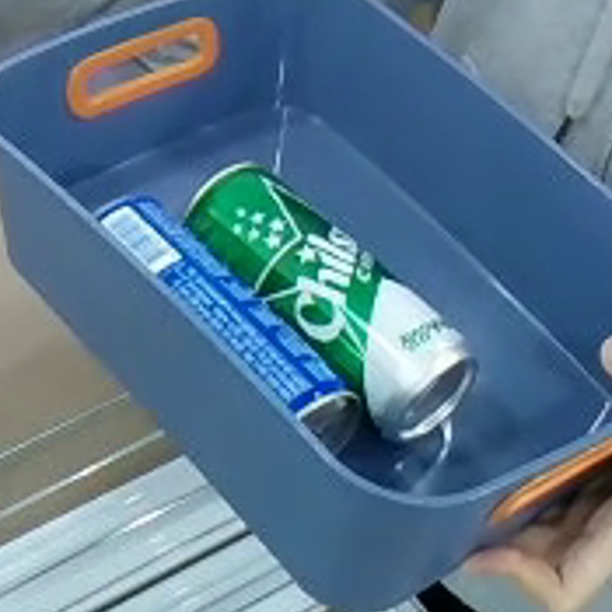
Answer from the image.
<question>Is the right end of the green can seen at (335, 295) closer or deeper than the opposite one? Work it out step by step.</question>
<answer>Ends: right (455, 413); left (210, 180)
Axis, left to right (right, down, forward): x=0.65, y=0.65, z=-0.39
Result: Closer.</answer>
